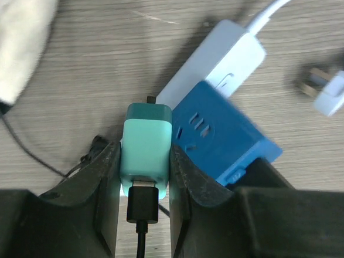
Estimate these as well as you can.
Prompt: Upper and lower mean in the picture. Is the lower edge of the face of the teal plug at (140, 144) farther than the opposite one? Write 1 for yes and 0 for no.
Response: 0

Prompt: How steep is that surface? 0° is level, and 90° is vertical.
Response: 51 deg

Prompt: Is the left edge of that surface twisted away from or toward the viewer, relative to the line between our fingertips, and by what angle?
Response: away by 2 deg

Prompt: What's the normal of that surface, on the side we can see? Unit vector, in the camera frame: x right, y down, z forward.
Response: x=0.05, y=-0.41, z=-0.91

